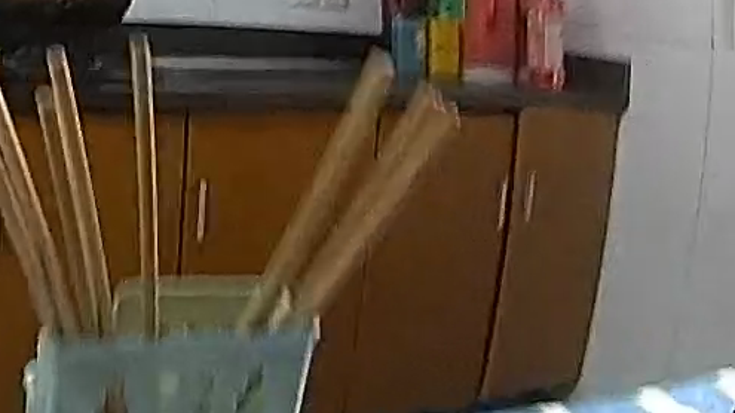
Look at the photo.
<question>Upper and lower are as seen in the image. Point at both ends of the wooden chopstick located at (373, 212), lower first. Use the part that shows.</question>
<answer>(292, 319) and (448, 101)</answer>
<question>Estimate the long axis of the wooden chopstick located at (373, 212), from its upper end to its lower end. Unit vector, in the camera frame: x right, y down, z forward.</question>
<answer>x=-0.60, y=0.79, z=0.12</answer>
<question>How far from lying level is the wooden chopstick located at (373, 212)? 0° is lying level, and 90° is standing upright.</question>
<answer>60 deg</answer>
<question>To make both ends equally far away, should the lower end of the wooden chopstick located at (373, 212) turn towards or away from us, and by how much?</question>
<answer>turn it towards us by 7 deg</answer>
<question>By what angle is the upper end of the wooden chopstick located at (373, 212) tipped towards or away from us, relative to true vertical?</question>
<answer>away by 3 deg</answer>
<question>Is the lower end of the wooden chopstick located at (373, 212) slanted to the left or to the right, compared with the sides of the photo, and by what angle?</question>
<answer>left by 36 deg</answer>
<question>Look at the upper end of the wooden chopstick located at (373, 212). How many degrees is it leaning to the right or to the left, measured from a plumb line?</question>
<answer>right by 30 deg</answer>
